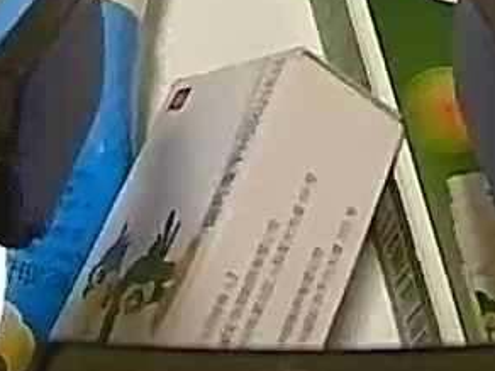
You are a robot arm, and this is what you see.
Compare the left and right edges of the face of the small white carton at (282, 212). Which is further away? Right
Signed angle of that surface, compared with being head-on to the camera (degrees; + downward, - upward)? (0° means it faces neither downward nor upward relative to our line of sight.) -6
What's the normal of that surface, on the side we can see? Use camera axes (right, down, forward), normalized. (0.39, -0.11, -0.91)
